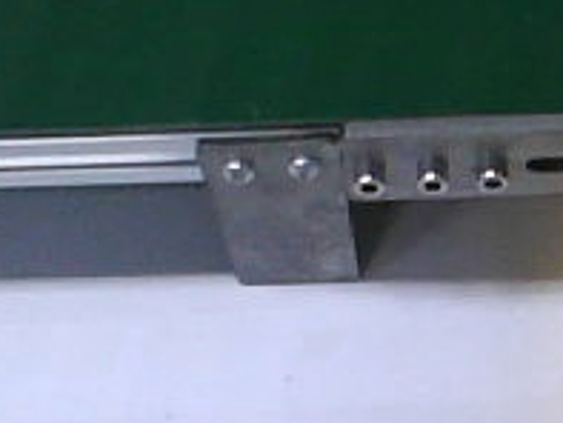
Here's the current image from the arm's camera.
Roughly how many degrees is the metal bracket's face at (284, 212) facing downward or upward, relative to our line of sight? 61 degrees down.
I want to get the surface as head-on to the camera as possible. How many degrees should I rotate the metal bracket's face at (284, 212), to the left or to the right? Turn it 5 degrees right.
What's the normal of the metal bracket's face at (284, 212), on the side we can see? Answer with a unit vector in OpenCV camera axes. [-0.04, 0.87, -0.48]
